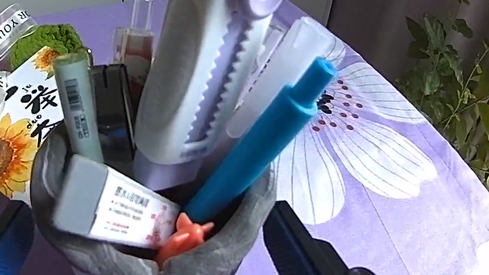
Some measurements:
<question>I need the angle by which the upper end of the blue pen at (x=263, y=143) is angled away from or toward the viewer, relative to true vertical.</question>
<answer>Away from the viewer by 11 degrees.</answer>
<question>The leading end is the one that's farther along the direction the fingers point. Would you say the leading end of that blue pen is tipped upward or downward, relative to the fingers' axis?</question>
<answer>Downward.</answer>
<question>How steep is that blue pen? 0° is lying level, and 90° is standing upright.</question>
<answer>66 degrees.</answer>
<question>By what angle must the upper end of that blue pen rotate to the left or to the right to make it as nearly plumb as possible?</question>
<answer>Turn it to the left by 22 degrees.</answer>
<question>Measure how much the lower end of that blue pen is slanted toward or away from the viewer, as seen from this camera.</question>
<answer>Away from the viewer by 33 degrees.</answer>
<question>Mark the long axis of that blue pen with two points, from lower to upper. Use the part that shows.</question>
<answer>(x=190, y=219) and (x=330, y=62)</answer>
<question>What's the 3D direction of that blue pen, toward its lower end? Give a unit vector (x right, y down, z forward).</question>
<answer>x=-0.55, y=0.65, z=0.52</answer>
